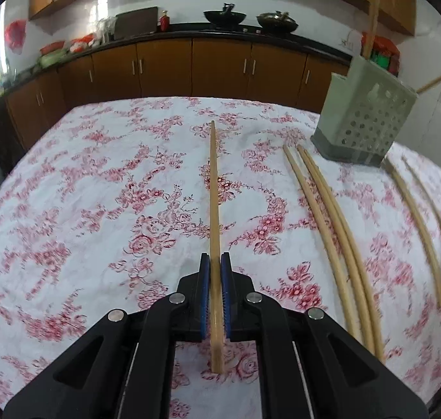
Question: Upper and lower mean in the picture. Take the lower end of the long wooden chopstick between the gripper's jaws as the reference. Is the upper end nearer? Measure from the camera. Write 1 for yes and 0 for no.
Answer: 0

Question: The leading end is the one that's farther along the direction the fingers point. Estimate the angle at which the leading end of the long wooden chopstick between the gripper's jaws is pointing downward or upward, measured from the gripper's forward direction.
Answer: 36 deg up

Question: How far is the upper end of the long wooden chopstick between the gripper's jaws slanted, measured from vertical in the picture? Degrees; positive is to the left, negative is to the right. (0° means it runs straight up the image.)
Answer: 1

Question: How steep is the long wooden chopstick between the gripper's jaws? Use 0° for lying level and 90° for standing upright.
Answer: 0 deg

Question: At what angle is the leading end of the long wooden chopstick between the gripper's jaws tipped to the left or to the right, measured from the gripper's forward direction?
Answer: 1 deg left

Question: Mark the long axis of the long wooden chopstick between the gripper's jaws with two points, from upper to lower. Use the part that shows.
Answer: x=212, y=120 and x=218, y=373

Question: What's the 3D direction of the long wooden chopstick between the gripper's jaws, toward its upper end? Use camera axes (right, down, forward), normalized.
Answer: x=-0.04, y=-0.78, z=0.63

